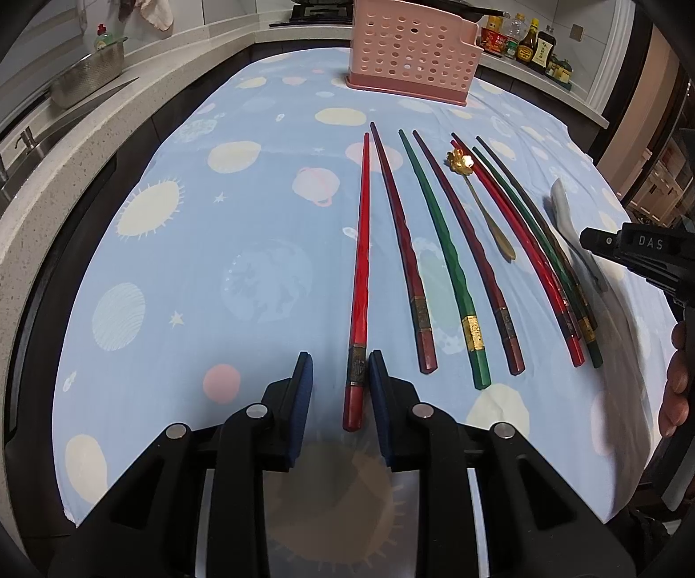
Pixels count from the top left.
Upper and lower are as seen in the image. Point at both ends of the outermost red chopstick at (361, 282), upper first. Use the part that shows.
(366, 133) and (351, 432)
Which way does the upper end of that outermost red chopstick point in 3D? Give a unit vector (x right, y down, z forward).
x=0.07, y=-0.86, z=0.50
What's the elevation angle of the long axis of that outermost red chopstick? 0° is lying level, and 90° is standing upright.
0°
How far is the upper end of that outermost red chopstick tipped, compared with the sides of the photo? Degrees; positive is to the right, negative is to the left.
3
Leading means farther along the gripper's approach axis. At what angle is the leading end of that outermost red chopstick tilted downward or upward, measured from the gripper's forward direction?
45° upward
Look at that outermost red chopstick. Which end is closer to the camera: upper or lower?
the lower end
